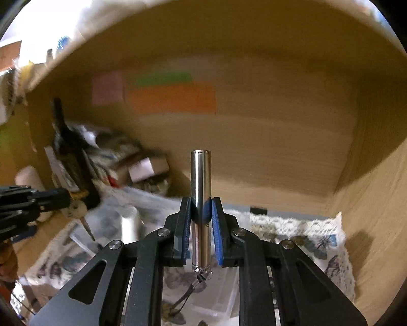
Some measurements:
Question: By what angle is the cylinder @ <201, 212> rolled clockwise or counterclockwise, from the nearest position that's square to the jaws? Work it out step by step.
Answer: Ends: upper <200, 150>; lower <202, 274>
Axis, lower to upper (right, down, forward): (-0.02, -0.99, 0.12)
Fingers: (-0.03, -0.25, 0.97)
Result: CCW by 1 degree

